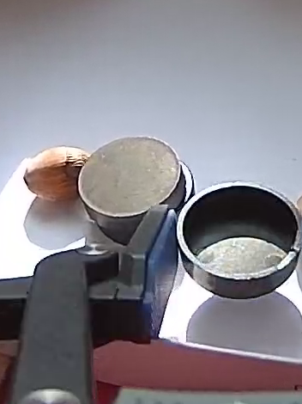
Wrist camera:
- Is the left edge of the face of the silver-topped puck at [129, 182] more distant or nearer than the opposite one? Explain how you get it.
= Normal (right, down, forward): [-0.21, -0.58, -0.79]
Result: More distant
